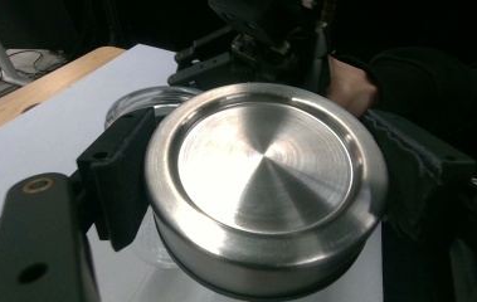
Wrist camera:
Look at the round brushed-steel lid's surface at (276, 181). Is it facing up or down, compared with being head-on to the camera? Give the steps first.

Normal (right, down, forward): (-0.03, -0.66, -0.75)
Result: up

